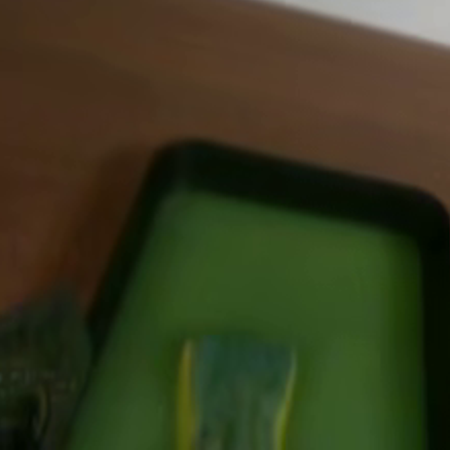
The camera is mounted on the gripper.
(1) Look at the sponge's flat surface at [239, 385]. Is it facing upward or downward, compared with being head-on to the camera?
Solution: up
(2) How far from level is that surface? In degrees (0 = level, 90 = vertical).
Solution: 3 degrees
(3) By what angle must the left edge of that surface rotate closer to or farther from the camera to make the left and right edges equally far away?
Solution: turn it 6 degrees farther from the camera
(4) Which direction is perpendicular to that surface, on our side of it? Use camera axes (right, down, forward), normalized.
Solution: (0.08, -0.65, -0.76)
